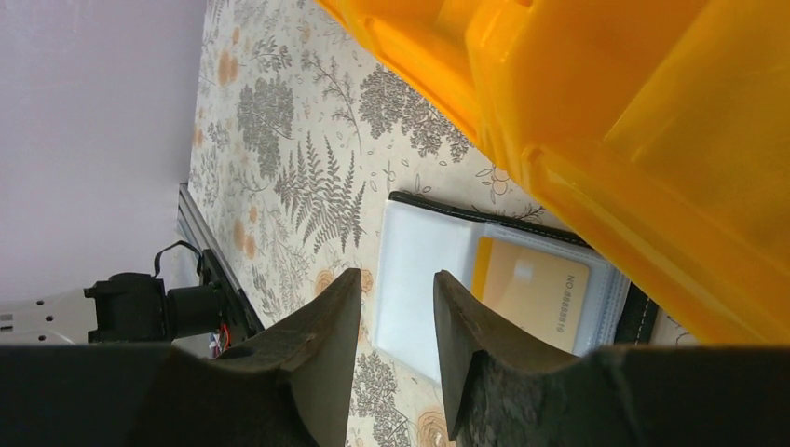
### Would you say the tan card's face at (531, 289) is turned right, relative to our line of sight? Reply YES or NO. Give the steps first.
Normal (right, down, forward): [-0.74, 0.05, -0.68]
Result: NO

